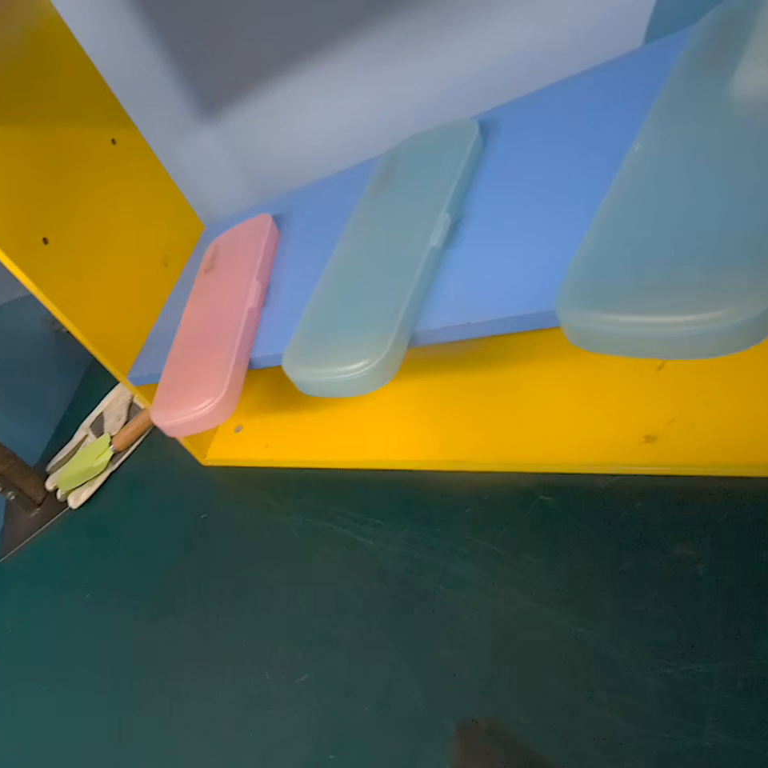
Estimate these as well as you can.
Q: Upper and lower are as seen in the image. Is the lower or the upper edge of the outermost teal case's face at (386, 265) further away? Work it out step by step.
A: Normal (right, down, forward): x=-0.38, y=-0.63, z=-0.68
Result: Upper
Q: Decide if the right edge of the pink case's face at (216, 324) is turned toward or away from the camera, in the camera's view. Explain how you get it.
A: Normal (right, down, forward): x=-0.35, y=-0.64, z=-0.69
Result: Toward
